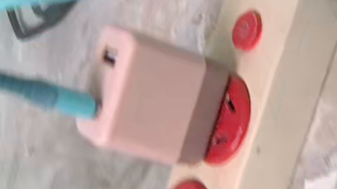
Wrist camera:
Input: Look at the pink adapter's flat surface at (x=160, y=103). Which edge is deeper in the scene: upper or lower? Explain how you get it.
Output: Normal (right, down, forward): (0.43, 0.26, -0.87)
Result: the lower edge
